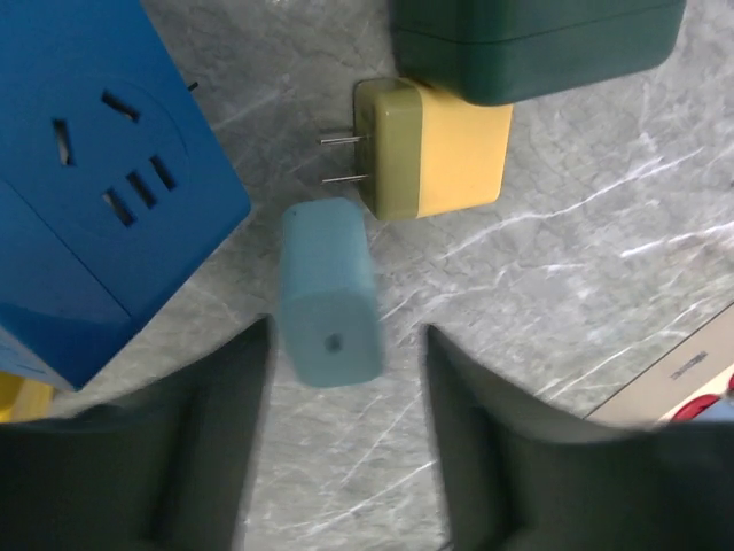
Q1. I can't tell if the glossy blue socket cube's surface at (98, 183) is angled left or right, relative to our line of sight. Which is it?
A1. Right

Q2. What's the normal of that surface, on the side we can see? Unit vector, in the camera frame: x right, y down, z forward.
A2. [0.84, 0.04, -0.54]

